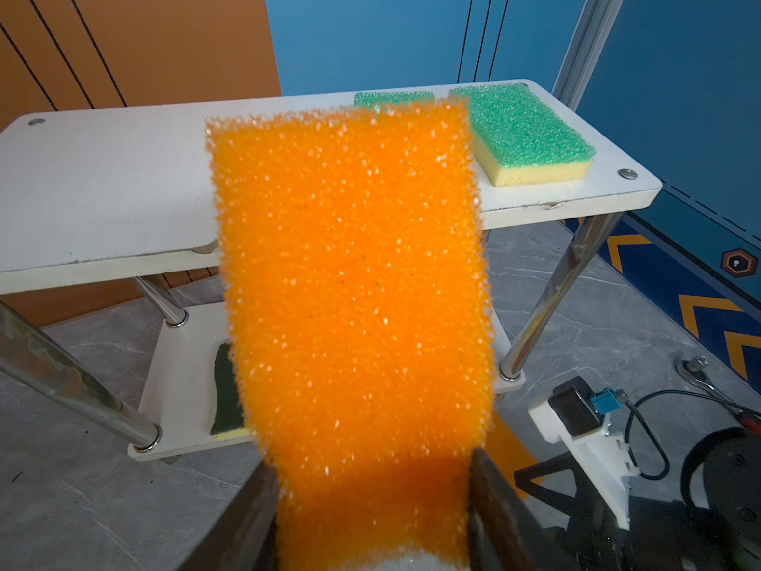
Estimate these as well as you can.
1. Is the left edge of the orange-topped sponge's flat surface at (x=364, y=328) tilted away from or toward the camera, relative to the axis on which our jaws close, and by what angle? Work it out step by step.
Normal (right, down, forward): x=0.12, y=0.00, z=-0.99
Line between the fingertips: x=1.00, y=0.00, z=0.02
Result: 6 degrees toward the camera
